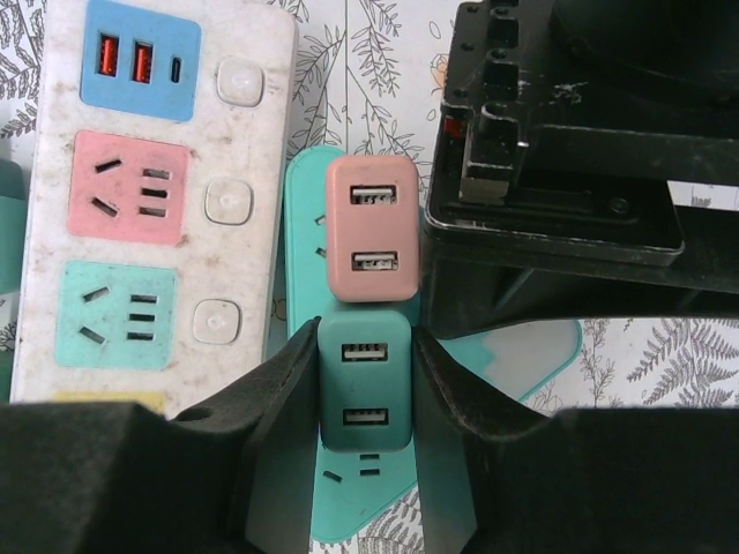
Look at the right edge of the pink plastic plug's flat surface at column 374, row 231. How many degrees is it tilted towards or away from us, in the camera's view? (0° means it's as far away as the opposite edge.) 7° away
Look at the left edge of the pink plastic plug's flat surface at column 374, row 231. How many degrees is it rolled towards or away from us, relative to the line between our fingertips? 7° towards
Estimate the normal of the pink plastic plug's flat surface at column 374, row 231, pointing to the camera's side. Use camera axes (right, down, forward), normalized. x=0.11, y=0.03, z=-0.99
